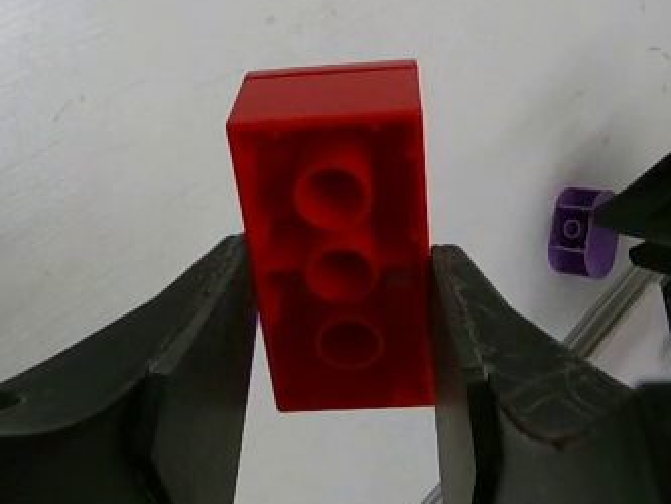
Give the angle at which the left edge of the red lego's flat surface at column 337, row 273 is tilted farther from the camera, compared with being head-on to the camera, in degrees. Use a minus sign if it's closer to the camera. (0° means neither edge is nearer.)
2
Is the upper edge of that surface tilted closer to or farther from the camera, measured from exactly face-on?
closer
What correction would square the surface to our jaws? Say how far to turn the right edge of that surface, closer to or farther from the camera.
turn it 1° closer to the camera
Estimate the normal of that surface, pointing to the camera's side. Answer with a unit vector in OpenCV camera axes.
x=-0.03, y=0.53, z=-0.85
